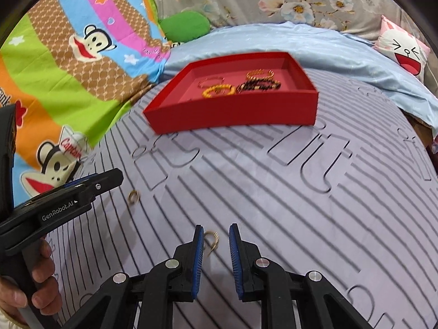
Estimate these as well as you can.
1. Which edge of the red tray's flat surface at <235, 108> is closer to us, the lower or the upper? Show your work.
Normal (right, down, forward): x=-0.16, y=0.78, z=-0.60
Result: upper
